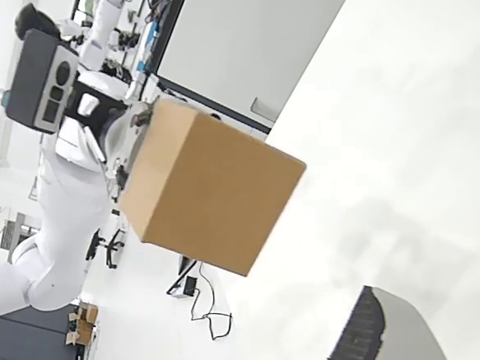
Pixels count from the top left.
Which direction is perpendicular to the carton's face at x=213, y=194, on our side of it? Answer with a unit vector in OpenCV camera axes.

(0.33, 0.23, -0.92)

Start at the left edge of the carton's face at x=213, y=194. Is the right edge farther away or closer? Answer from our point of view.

Farther away.

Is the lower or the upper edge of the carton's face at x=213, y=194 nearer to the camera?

Upper.

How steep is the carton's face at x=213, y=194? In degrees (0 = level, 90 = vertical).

90°.

